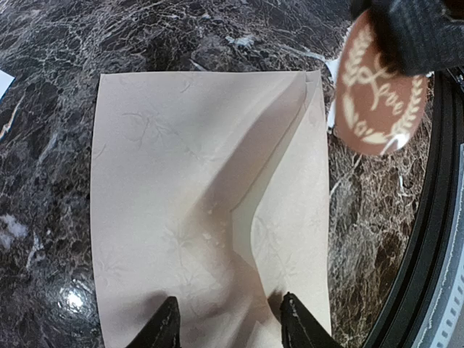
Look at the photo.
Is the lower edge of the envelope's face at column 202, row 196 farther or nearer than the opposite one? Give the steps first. Normal (right, down, forward): x=0.24, y=-0.24, z=-0.94
Result: Nearer.
